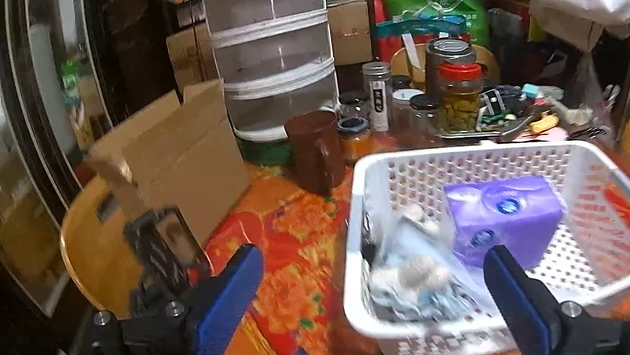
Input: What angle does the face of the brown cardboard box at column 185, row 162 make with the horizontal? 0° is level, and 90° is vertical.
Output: 89 degrees
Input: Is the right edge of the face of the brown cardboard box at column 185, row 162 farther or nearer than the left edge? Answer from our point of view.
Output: farther
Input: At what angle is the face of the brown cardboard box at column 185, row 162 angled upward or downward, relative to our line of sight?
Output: 2 degrees down
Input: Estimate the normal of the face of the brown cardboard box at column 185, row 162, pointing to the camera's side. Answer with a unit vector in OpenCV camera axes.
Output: [0.91, 0.04, -0.41]
